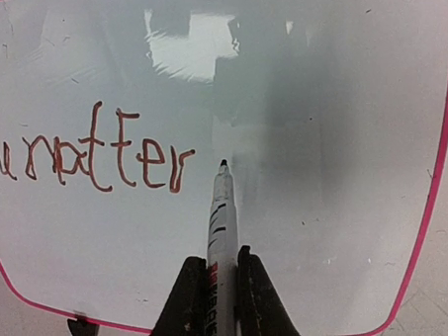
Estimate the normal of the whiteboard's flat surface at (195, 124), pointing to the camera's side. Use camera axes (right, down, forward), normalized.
x=-0.11, y=0.46, z=-0.88
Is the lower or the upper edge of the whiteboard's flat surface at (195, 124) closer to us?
the upper edge
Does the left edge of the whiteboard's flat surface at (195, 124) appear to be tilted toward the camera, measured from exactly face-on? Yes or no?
no
